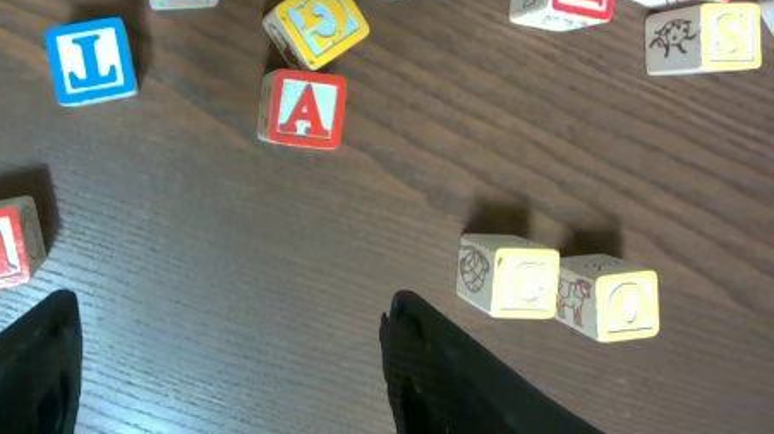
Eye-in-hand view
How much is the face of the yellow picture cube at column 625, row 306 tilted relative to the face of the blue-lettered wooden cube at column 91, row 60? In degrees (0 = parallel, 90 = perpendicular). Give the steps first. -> Normal (right, down, forward): (0.40, 0.18, -0.90)
Other normal: (0.38, 0.16, -0.91)
Result: 1 degree.
